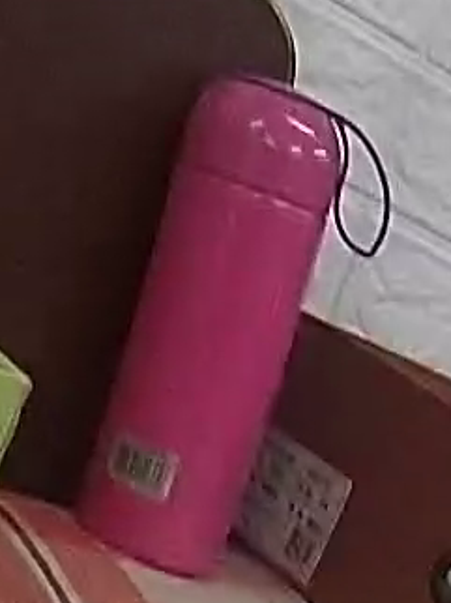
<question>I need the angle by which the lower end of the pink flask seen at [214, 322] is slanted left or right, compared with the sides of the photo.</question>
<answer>Left by 16°.</answer>
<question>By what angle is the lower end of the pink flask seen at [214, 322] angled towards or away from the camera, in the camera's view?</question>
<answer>Away by 5°.</answer>
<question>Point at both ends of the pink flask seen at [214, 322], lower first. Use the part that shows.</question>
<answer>[139, 561] and [276, 82]</answer>
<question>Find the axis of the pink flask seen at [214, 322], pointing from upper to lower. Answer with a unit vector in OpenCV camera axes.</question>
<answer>(-0.31, 0.95, 0.06)</answer>
